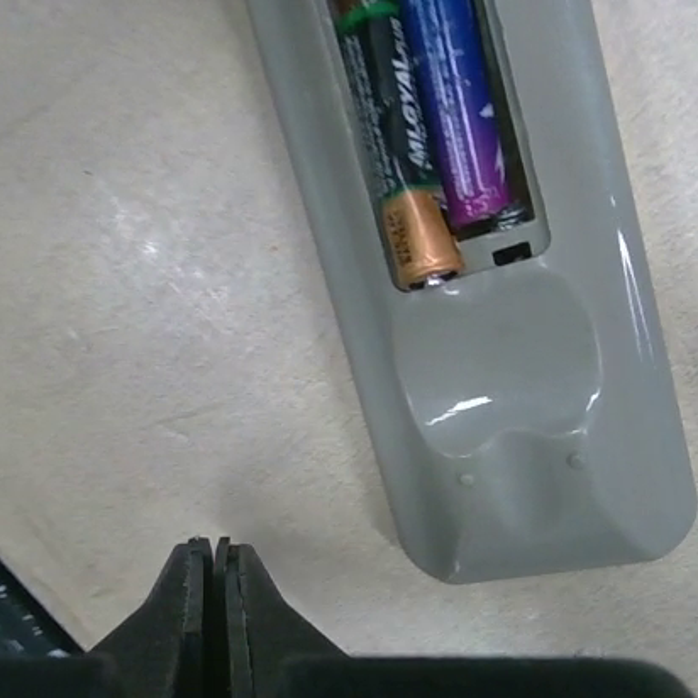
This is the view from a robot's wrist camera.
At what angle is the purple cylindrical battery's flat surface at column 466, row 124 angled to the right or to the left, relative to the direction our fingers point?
18 degrees left.

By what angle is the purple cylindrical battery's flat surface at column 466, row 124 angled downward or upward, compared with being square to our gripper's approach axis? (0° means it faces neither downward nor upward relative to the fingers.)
32 degrees up.

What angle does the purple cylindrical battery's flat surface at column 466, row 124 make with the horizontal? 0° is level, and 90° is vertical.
5 degrees.

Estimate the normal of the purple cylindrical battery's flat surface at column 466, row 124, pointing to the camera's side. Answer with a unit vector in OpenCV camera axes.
x=-0.10, y=0.16, z=-0.98

